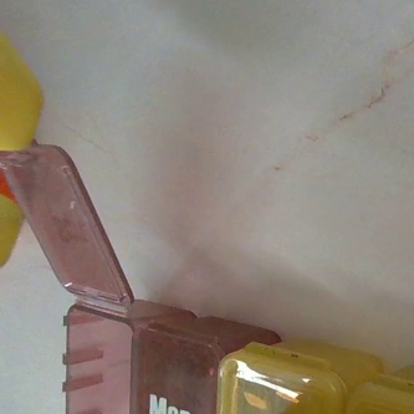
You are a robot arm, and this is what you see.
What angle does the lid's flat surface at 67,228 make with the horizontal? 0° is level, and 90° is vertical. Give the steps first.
Normal (right, down, forward): (-0.63, 0.42, -0.66)
Up: (-0.73, -0.04, -0.68)
Result: 27 degrees

